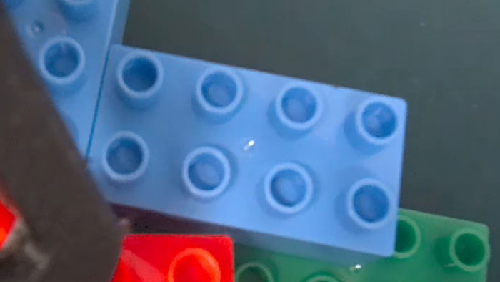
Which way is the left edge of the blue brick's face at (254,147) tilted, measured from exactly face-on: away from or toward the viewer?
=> toward
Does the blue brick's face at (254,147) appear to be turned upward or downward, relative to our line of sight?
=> up
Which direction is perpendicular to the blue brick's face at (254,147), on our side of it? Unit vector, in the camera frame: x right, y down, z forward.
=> x=0.22, y=-0.43, z=-0.87
